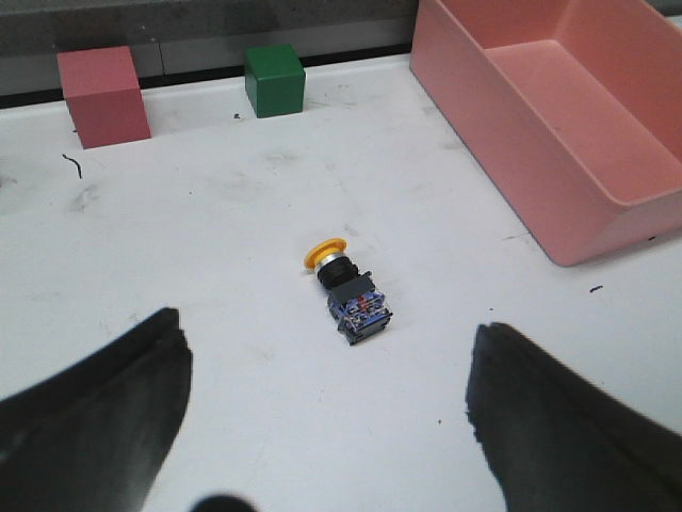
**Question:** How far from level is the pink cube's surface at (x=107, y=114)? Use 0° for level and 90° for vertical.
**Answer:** 89 deg

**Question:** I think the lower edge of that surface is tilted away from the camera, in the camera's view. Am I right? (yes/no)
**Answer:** yes

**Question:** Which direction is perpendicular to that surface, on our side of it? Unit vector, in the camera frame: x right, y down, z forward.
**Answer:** [0.37, 0.81, -0.45]

